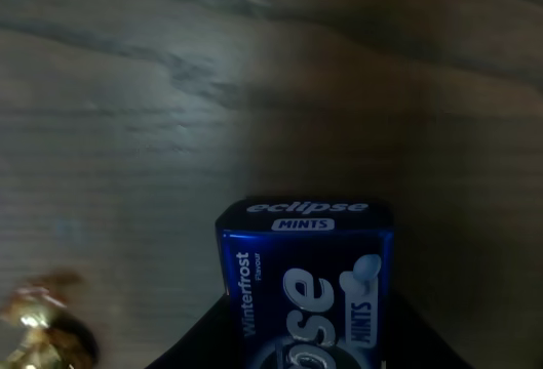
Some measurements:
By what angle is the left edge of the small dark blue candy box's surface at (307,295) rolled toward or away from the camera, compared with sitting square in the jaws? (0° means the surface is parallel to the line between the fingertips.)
away by 2°
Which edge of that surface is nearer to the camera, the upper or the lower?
upper
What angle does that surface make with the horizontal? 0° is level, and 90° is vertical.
4°
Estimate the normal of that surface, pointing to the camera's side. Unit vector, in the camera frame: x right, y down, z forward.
(-0.21, 0.28, -0.94)
